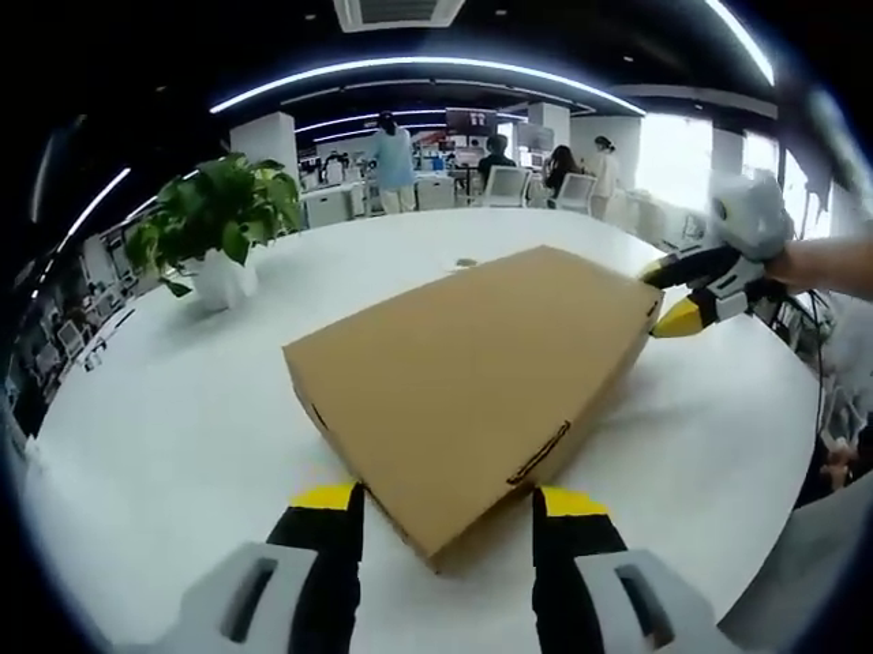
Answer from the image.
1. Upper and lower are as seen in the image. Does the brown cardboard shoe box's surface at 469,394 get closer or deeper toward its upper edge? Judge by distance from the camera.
Deeper
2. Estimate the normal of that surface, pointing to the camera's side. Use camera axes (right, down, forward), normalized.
[-0.05, -0.82, -0.57]
